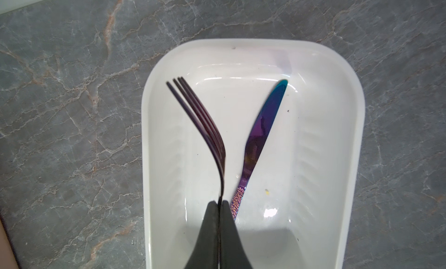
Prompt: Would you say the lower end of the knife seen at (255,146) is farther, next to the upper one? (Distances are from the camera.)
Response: yes

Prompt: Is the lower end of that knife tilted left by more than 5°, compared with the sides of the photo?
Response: yes

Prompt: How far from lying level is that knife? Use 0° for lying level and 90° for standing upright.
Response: 1°

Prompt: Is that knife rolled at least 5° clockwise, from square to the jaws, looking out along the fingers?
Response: yes

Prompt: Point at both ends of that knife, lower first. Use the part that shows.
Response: (229,217) and (280,78)

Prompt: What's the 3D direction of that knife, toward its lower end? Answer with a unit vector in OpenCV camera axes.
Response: x=-0.32, y=0.92, z=0.21

